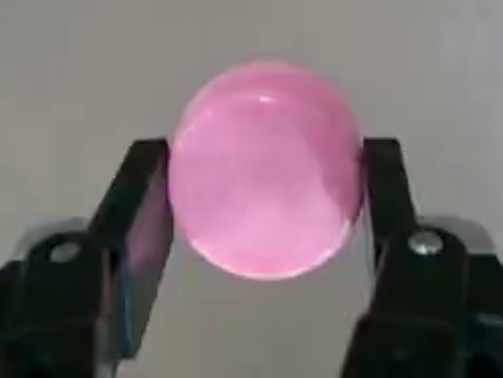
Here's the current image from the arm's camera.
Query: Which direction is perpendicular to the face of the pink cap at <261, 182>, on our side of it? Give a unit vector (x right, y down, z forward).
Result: [-0.08, 0.34, -0.94]
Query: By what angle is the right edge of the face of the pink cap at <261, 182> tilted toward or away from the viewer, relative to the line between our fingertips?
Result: 0 degrees.
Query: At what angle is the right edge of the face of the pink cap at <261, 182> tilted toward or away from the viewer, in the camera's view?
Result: Toward by 4 degrees.
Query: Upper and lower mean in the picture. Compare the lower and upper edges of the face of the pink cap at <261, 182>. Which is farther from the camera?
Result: Lower.
